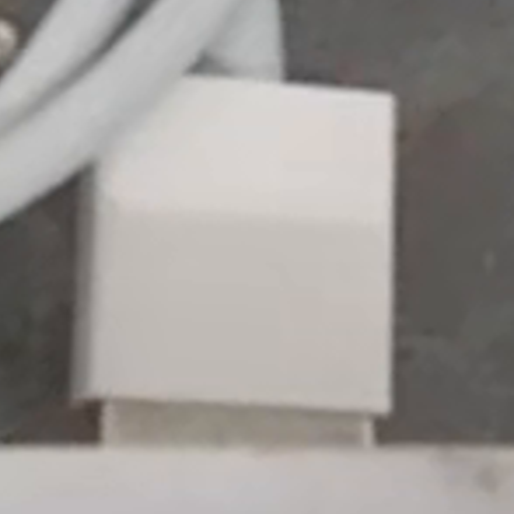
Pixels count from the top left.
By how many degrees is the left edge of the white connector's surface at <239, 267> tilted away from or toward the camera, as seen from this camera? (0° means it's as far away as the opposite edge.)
6 degrees toward the camera
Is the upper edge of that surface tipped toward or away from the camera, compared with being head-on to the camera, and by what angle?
7 degrees away from the camera
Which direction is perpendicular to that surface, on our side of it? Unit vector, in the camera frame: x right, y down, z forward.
[0.12, -0.13, -0.98]
